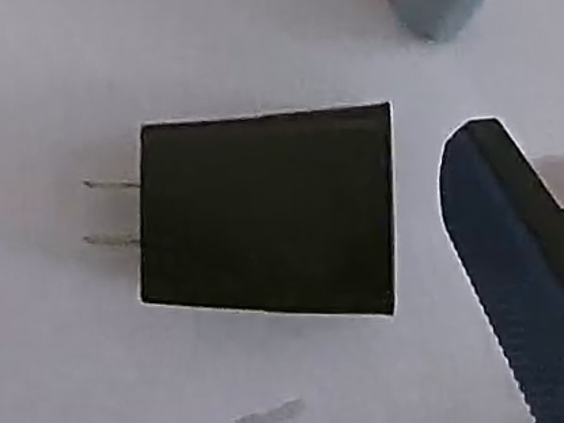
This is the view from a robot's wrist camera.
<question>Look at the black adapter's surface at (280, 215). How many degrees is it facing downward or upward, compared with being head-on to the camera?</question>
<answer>Downward by 3°.</answer>
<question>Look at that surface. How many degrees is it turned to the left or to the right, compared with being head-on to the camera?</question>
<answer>To the left by 10°.</answer>
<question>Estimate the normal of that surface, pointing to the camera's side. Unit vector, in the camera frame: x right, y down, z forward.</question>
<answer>[-0.17, 0.06, -0.98]</answer>
